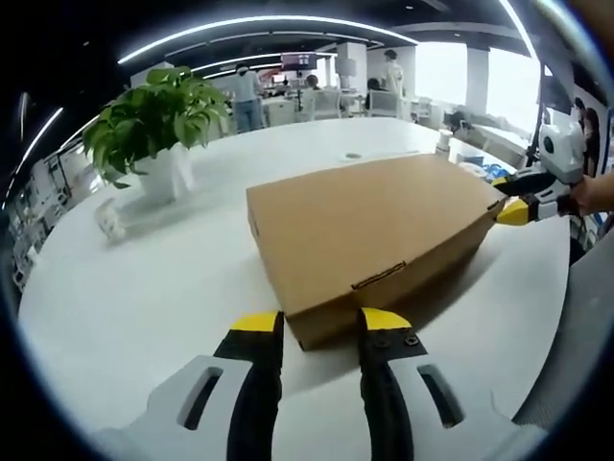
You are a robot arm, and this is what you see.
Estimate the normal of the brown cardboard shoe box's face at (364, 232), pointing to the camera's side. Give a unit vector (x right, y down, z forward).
x=-0.07, y=-0.74, z=-0.66
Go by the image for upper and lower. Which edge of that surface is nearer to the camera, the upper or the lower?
lower
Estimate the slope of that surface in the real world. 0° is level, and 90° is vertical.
1°
